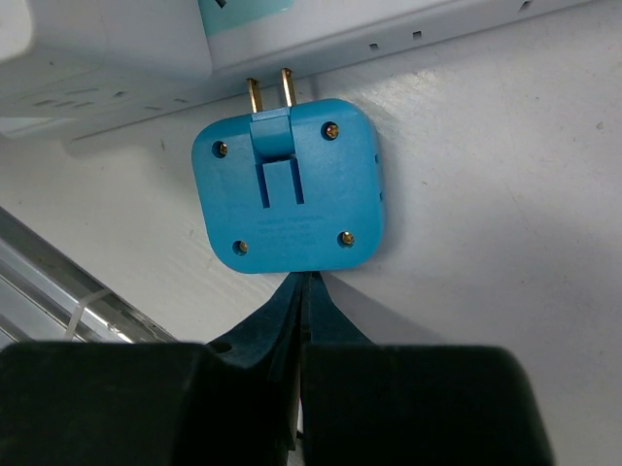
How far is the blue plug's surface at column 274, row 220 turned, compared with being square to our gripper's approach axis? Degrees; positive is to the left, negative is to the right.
16
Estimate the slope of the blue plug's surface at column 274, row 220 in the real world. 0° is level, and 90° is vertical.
8 deg
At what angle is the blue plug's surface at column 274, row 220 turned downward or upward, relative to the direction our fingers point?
upward by 33 deg
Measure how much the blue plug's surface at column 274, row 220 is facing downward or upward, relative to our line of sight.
downward by 16 deg
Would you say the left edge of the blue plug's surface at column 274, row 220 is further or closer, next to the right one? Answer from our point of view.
further
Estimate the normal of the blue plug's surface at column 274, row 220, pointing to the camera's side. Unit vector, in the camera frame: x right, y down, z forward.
[-0.27, 0.29, -0.92]
